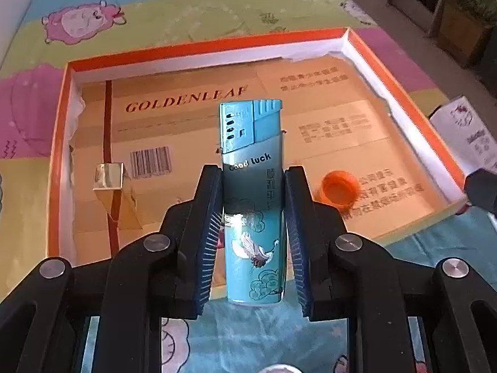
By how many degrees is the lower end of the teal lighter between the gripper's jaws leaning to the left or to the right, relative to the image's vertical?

3 degrees right

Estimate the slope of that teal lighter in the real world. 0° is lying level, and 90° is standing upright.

34 degrees

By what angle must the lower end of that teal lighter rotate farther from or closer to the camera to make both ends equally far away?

Turn it 5 degrees closer to the camera

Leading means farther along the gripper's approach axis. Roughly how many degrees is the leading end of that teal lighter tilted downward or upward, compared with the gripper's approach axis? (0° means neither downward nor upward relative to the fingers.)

60 degrees up

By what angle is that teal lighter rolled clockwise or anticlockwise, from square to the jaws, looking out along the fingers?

3 degrees anticlockwise

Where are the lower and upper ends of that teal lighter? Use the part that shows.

(257, 304) and (247, 100)

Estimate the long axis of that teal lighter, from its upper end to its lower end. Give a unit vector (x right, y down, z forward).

(0.05, 1.00, 0.03)

